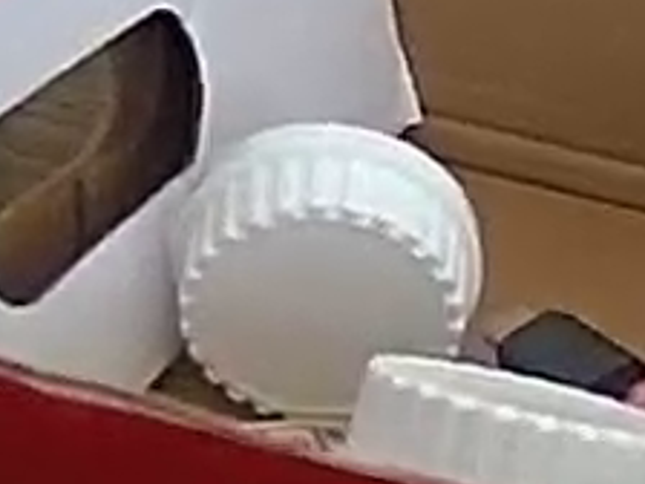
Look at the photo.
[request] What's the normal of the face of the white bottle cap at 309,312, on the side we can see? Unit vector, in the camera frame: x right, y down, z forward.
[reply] (-0.07, 0.44, -0.89)
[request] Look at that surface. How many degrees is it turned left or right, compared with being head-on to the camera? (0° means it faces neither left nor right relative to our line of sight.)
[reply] Left by 5 degrees.
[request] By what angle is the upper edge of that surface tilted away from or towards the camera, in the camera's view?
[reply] Towards by 28 degrees.
